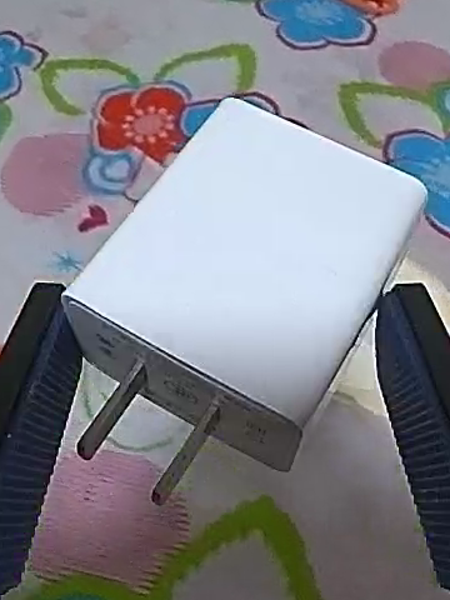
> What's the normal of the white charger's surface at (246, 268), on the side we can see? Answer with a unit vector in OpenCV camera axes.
(0.01, -0.43, -0.90)
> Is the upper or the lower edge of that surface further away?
Upper.
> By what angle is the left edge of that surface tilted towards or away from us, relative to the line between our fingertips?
0°.
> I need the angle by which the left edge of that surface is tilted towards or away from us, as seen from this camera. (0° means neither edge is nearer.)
2° towards.
